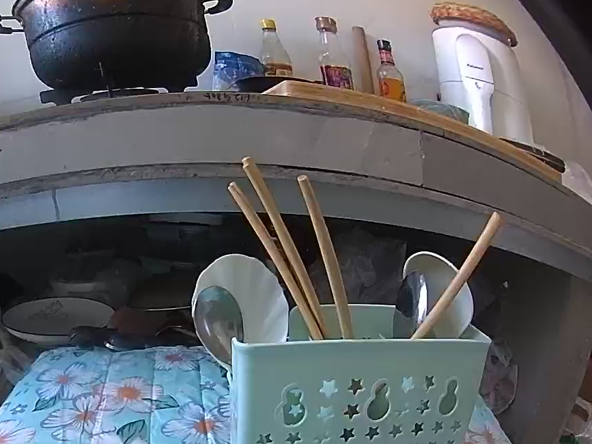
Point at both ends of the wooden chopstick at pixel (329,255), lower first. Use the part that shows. (348,339) and (301,175)
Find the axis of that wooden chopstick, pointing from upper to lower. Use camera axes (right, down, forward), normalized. (0.28, 0.83, 0.48)
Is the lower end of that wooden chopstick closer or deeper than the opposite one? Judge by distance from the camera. deeper
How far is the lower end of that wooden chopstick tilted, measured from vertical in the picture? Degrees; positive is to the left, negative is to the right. -16
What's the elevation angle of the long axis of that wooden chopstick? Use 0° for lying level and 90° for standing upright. 60 degrees
